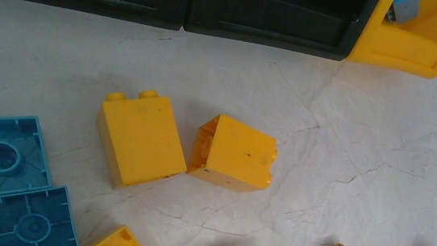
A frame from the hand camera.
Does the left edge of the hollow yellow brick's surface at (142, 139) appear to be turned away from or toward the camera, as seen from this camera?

Toward the camera.

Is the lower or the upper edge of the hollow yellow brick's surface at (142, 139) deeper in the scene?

The upper edge.

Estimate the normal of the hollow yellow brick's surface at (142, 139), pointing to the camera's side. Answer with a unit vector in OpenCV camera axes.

x=0.40, y=-0.25, z=-0.88

